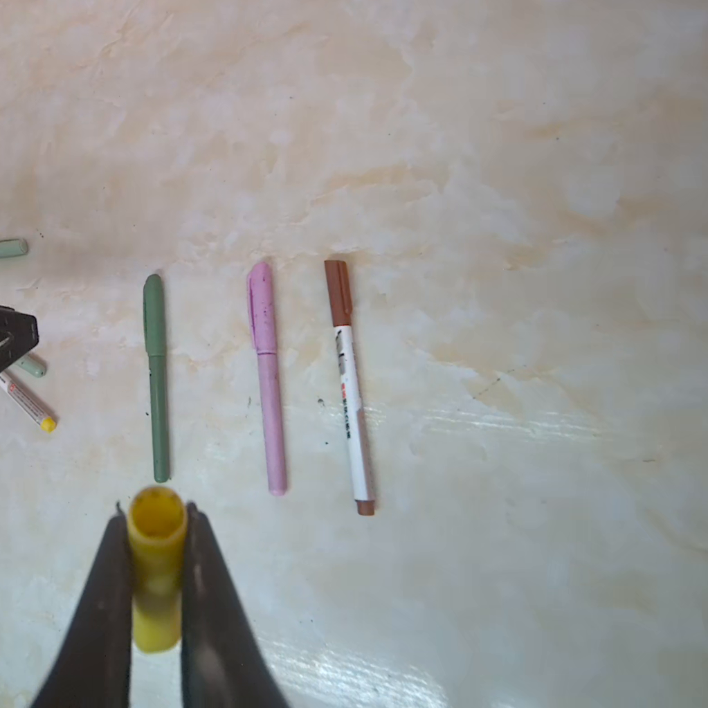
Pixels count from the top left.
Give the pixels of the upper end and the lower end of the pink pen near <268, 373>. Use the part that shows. <258, 262> and <279, 495>
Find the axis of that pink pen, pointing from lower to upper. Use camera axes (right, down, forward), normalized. [-0.10, -0.99, 0.08]
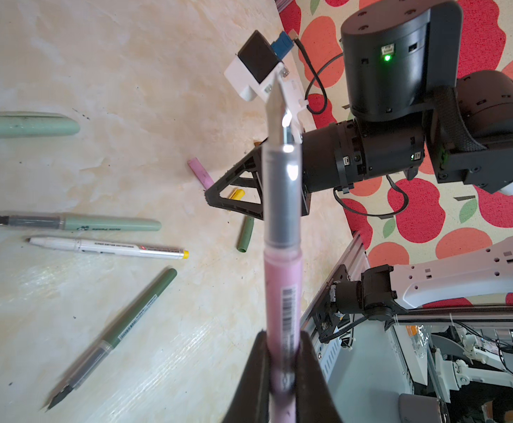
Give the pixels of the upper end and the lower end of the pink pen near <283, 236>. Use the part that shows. <281, 77> and <285, 422>
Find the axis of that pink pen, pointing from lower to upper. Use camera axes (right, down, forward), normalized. [-0.05, -0.94, -0.33]
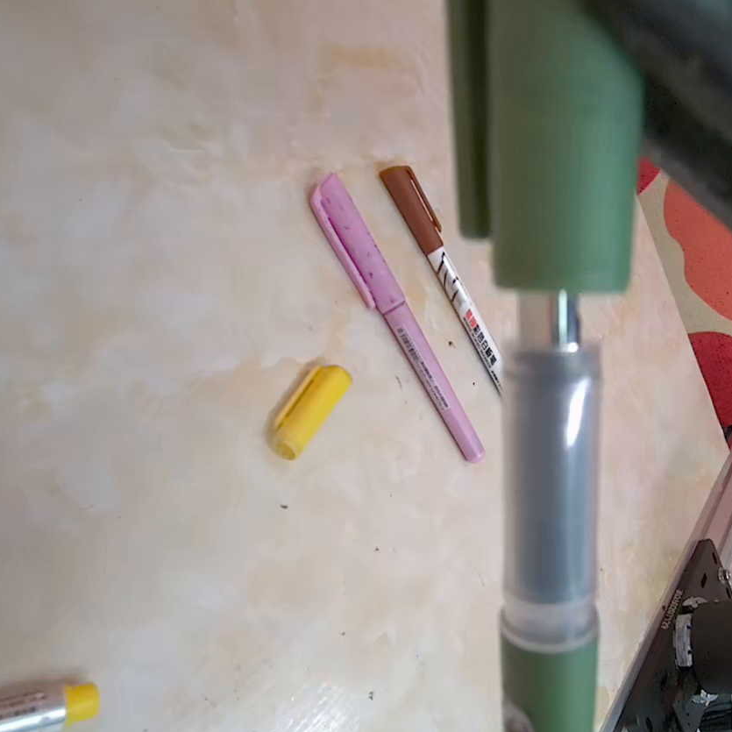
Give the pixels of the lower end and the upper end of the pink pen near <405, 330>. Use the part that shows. <481, 460> and <318, 180>
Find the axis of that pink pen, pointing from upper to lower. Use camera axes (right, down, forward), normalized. [0.53, 0.84, 0.13]
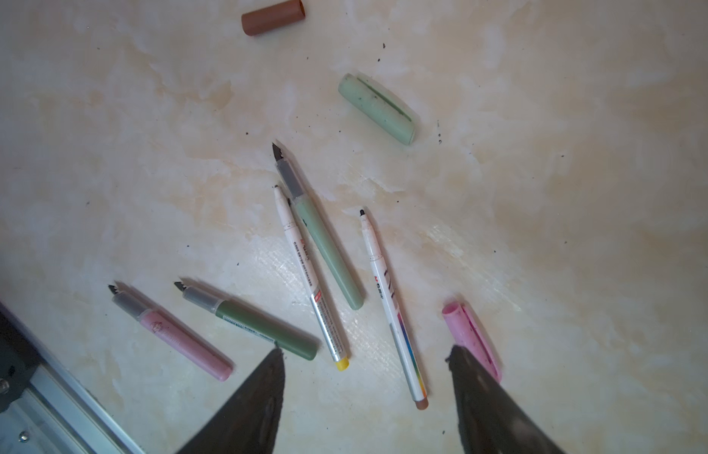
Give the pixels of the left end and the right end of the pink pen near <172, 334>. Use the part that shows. <106, 286> and <229, 376>
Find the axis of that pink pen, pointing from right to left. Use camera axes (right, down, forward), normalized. [-0.85, -0.51, 0.10]
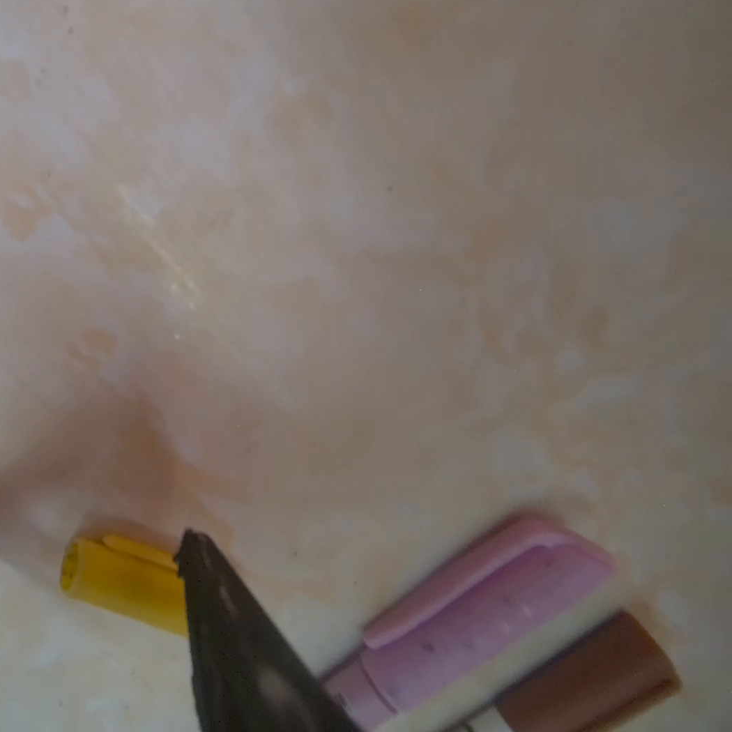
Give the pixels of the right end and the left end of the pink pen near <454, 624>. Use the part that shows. <581, 532> and <338, 708>
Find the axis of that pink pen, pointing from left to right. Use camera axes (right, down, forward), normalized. [0.70, -0.71, 0.07]
